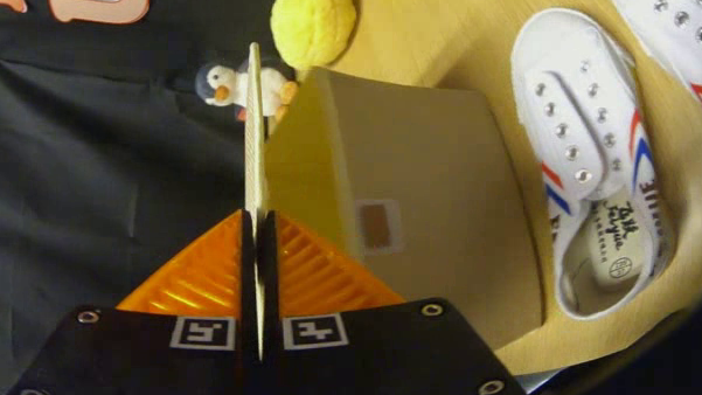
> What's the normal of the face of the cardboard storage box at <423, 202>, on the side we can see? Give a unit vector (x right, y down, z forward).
(0.47, -0.32, -0.82)
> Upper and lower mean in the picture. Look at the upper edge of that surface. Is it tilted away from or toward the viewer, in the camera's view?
away from the viewer
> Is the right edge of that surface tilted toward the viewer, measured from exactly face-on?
no
